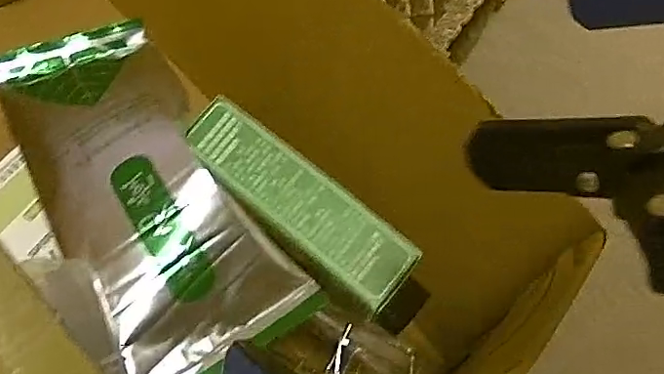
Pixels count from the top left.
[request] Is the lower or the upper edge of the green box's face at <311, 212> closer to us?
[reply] Lower.
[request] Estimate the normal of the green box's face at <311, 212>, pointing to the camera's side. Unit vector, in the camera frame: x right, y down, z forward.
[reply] (0.09, -0.38, -0.92)
